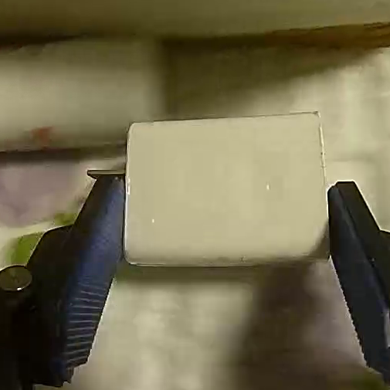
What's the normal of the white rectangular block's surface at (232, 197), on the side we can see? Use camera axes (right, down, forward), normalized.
[-0.17, -0.22, -0.96]
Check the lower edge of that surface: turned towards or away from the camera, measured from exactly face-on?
Towards
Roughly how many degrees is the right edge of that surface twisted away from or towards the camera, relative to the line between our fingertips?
Towards by 7 degrees
